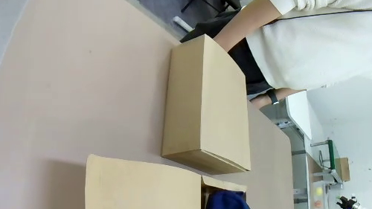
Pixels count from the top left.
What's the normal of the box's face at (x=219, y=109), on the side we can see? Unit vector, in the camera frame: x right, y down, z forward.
[0.77, -0.24, -0.59]
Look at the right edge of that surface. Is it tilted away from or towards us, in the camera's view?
Away from us.
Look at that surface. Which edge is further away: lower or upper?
The upper edge.
